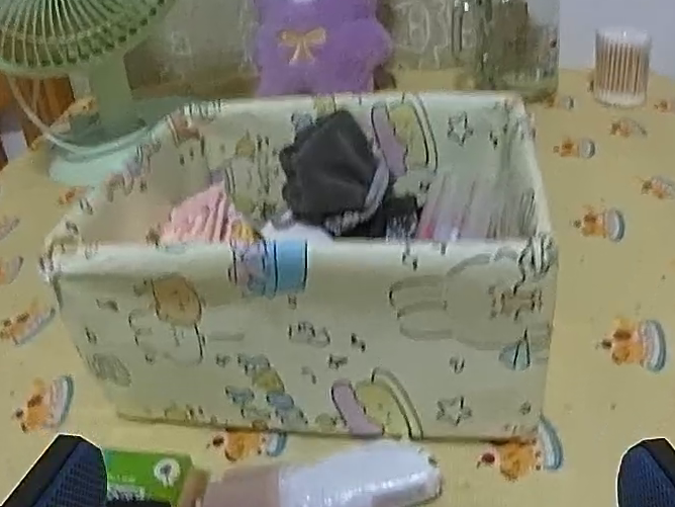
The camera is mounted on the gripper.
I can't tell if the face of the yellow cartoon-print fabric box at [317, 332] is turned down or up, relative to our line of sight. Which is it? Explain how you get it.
Normal (right, down, forward): [-0.15, 0.55, -0.82]
Result: down
